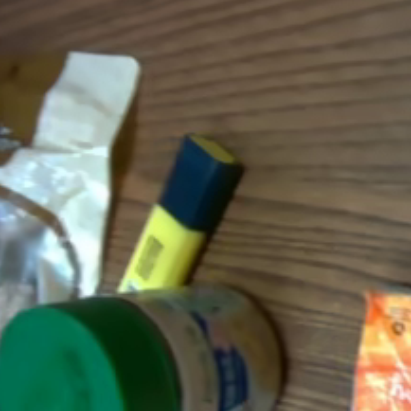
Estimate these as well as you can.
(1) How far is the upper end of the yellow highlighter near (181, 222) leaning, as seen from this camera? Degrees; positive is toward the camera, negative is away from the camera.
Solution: 24
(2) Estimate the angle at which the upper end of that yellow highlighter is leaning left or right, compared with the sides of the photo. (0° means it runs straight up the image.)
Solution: 25 degrees right.
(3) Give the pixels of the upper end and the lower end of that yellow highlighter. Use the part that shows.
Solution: (218, 144) and (145, 301)
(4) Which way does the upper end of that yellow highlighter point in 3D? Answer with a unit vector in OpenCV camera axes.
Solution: (0.40, -0.84, -0.36)
